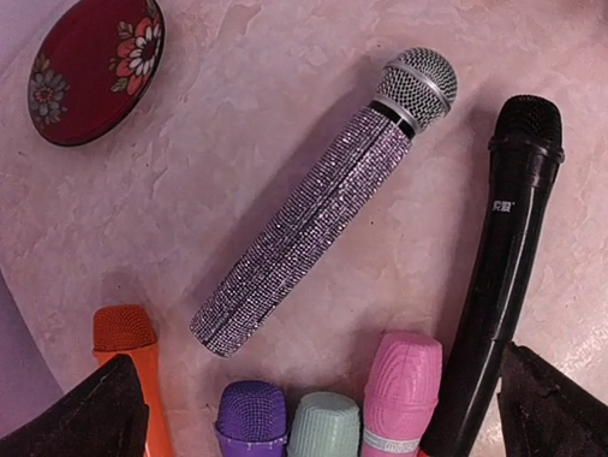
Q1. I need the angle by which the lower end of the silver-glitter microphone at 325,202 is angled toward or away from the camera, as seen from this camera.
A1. 3° away.

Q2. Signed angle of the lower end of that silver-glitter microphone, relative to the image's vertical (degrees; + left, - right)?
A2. 38

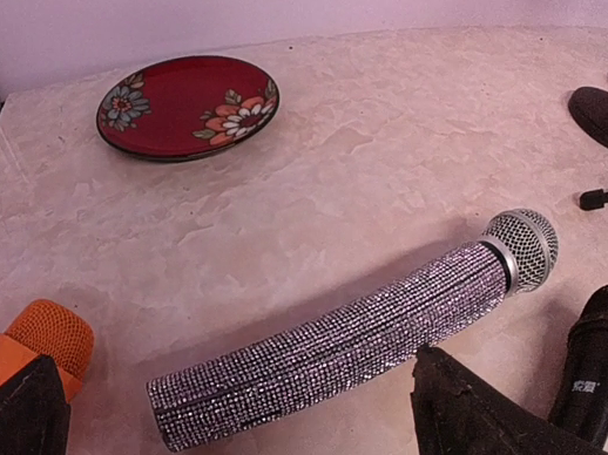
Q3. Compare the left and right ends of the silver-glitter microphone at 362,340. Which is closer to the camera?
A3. Left.

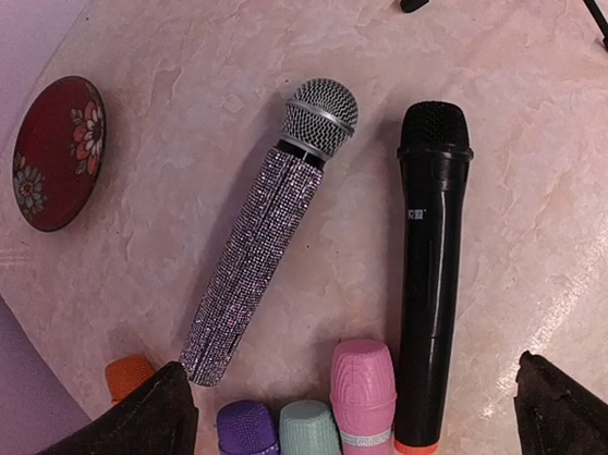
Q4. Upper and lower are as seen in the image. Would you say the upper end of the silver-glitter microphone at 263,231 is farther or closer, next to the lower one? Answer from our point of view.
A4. Closer.

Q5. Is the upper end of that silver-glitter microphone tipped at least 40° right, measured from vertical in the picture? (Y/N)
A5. N

